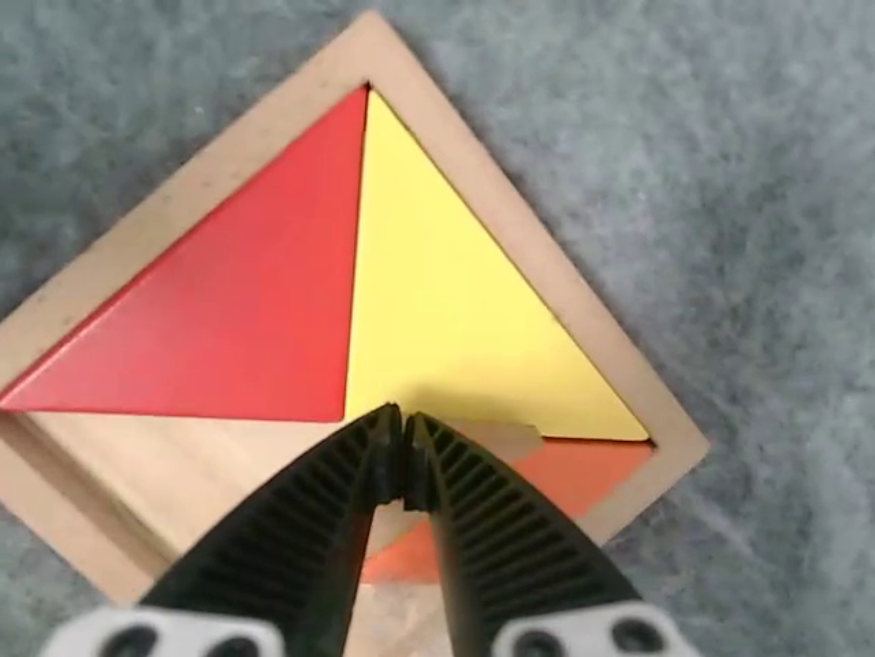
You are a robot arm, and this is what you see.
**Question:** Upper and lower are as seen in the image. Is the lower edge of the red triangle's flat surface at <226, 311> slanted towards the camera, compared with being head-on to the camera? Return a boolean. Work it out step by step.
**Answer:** Normal (right, down, forward): x=0.10, y=0.16, z=-0.98
Result: False

